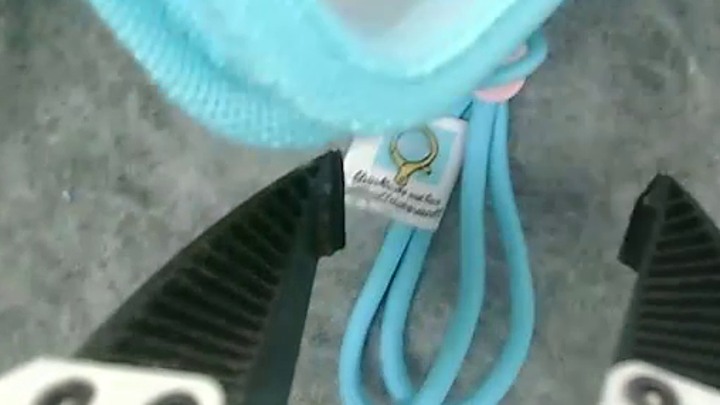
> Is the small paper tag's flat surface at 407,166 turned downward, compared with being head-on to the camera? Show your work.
Normal (right, down, forward): x=0.07, y=0.31, z=-0.95
Result: yes
